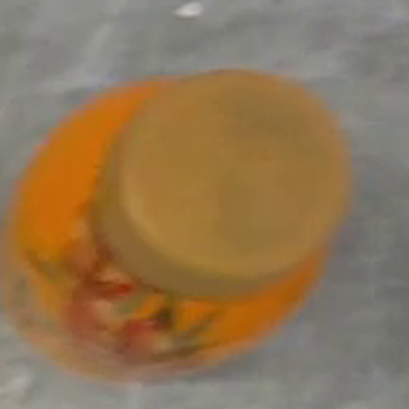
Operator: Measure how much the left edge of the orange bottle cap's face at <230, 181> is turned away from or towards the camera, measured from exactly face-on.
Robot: 14° towards the camera
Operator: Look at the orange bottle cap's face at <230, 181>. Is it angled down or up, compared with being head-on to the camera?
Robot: up
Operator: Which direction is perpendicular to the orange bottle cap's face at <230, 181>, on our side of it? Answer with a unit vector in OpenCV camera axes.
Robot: (0.23, -0.18, -0.96)
